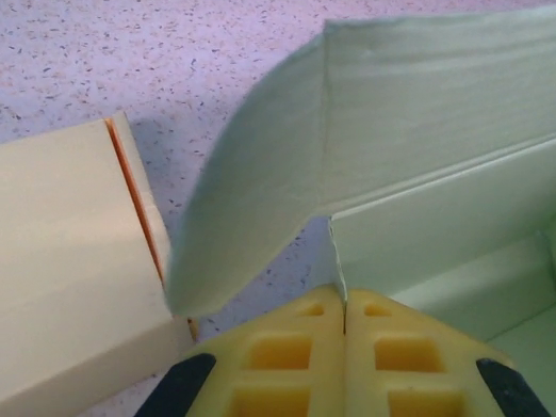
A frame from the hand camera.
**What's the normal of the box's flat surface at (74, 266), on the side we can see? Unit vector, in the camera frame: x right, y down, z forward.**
[0.05, -0.52, -0.85]

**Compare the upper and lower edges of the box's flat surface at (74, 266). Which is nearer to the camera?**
The lower edge.

